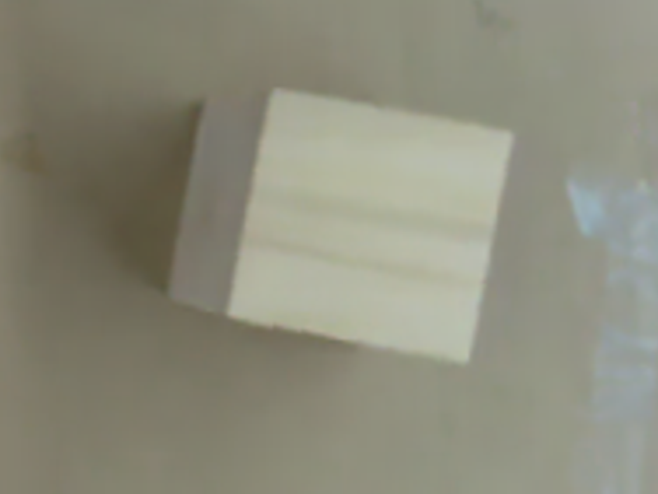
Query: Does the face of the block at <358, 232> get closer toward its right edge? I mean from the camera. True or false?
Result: False.
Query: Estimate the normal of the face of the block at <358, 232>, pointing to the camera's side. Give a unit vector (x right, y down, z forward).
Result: [0.34, 0.05, -0.94]
